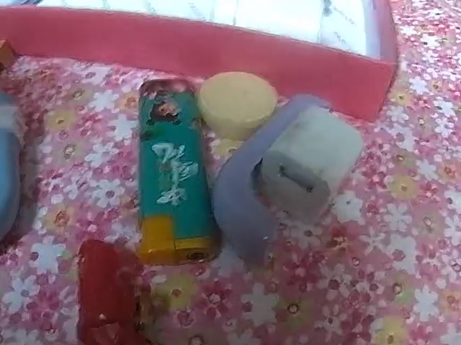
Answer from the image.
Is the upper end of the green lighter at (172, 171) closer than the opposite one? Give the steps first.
Ends: upper (165, 79); lower (178, 264)
Axis, lower to upper (right, down, forward): [-0.12, -0.78, 0.61]
Result: no
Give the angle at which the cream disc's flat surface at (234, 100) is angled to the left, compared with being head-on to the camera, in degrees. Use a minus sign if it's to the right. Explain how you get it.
Normal (right, down, forward): [0.07, -0.59, -0.80]
Result: -5
